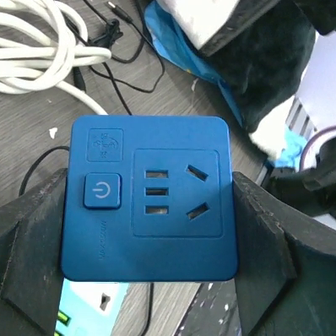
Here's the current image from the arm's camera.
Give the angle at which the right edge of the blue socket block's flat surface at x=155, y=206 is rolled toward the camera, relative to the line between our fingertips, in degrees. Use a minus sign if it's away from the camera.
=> -4
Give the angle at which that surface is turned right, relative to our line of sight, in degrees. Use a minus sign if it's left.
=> 4
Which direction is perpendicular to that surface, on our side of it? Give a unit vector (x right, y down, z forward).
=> x=0.10, y=-0.20, z=-0.98
